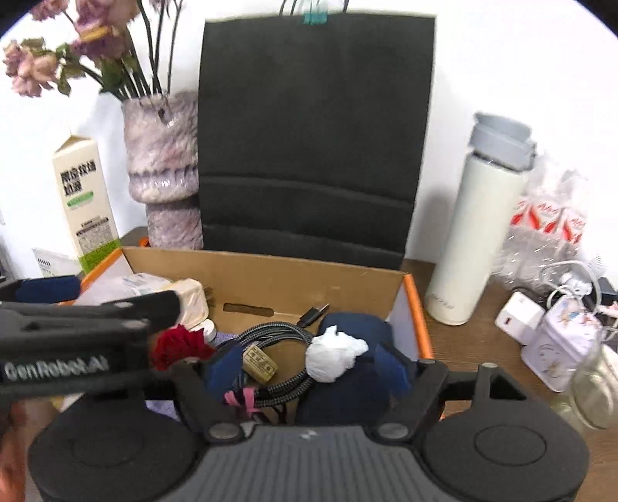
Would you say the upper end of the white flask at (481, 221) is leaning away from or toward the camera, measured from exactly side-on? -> Toward
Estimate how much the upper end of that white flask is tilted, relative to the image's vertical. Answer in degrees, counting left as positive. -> -19
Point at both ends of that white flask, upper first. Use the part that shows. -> (509, 117) and (439, 322)
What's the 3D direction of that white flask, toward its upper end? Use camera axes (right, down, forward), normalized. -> [0.06, -0.85, -0.53]
